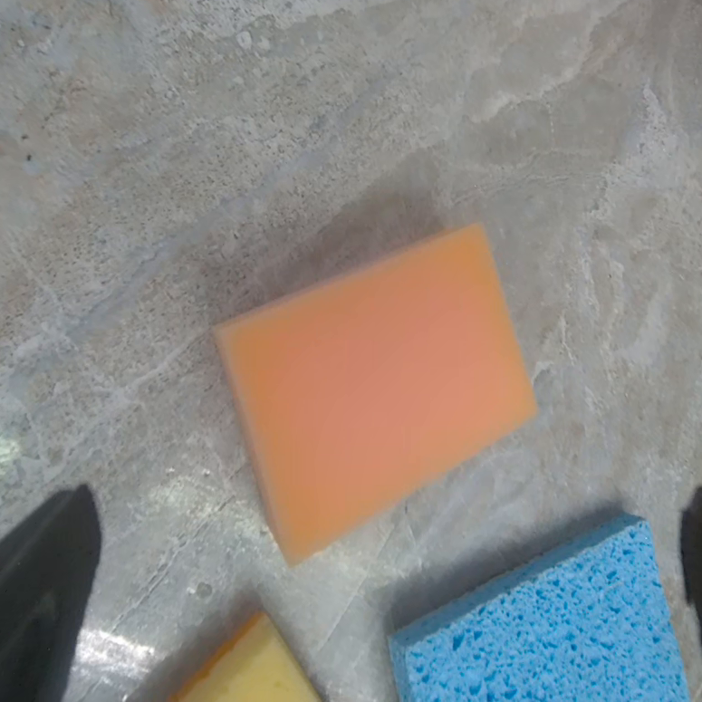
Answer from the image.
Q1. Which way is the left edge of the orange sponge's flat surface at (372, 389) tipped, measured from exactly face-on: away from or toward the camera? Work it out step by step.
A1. Normal (right, down, forward): (0.34, 0.08, -0.94)
Result: Toward.

